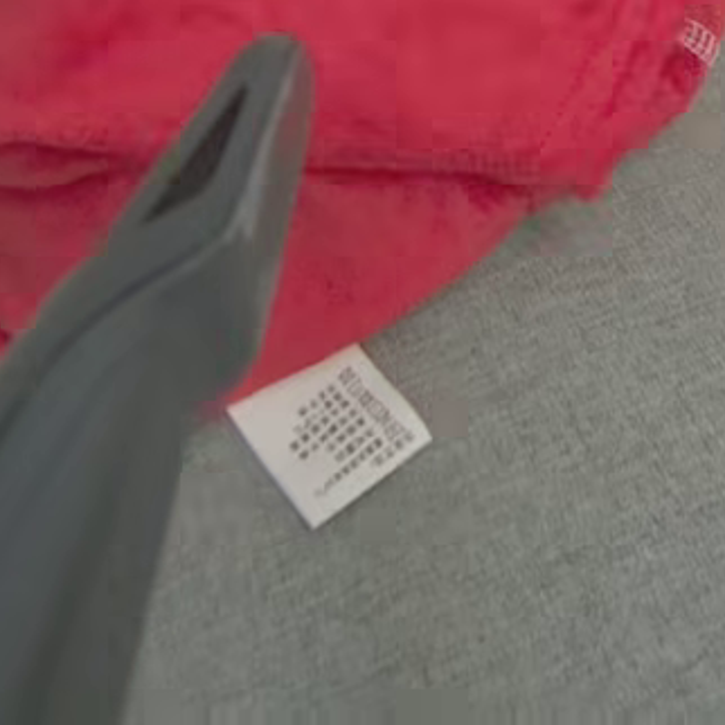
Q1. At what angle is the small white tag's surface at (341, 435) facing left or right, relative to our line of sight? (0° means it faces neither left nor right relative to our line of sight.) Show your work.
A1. Normal (right, down, forward): x=-0.12, y=-0.47, z=-0.88
Result: Left by 8 degrees

